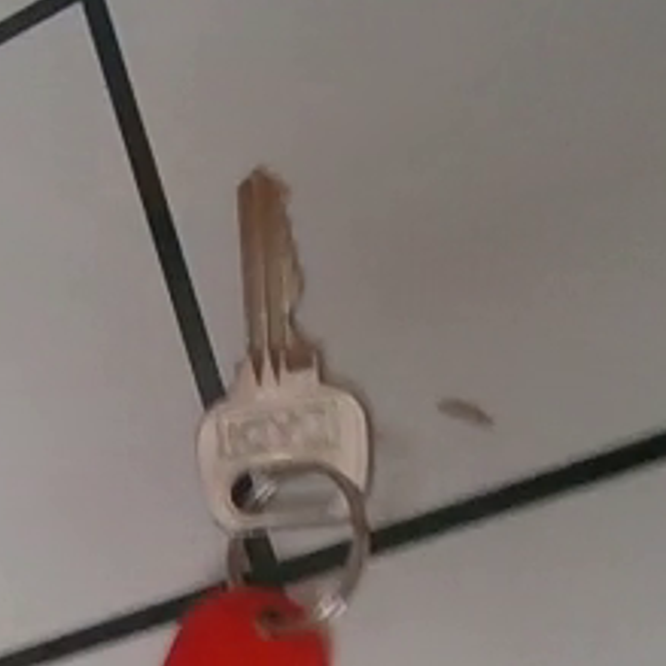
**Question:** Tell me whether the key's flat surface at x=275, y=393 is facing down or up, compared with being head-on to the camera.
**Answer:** Up

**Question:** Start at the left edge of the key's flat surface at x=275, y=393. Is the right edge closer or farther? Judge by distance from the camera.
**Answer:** Closer

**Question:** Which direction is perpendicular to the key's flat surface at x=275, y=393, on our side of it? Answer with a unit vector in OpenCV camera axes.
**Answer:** [-0.28, -0.22, -0.93]

